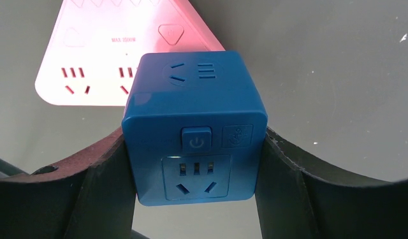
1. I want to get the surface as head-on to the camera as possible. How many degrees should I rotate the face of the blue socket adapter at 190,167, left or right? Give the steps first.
Normal (right, down, forward): (0.07, 0.60, -0.80)
Result: turn it left by 3 degrees
